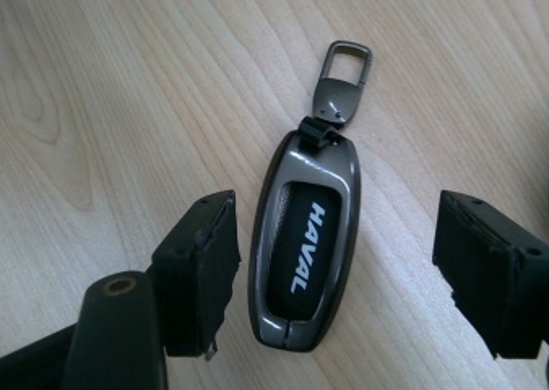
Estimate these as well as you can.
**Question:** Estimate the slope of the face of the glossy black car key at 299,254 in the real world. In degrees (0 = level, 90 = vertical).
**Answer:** 4°.

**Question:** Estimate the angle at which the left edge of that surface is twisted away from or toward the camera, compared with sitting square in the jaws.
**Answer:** 4° away from the camera.

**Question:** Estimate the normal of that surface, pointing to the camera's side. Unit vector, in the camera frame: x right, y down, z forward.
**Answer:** x=-0.15, y=-0.13, z=-0.98

